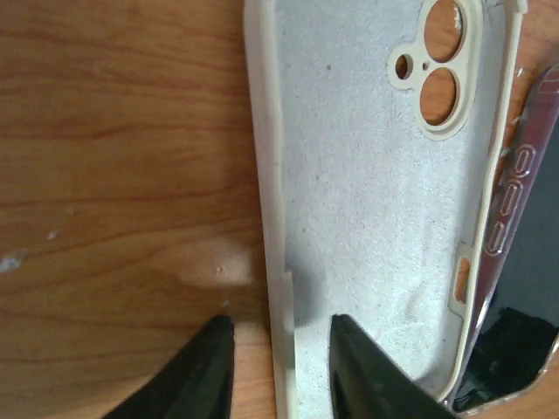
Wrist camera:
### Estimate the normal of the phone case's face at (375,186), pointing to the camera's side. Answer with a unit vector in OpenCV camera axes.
x=0.41, y=0.29, z=-0.86

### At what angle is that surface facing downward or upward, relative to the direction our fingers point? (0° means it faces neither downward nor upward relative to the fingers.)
Up by 6°

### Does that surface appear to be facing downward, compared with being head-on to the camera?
Yep

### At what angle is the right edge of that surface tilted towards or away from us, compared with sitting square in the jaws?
Away by 25°

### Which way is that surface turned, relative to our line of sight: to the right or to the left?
Right

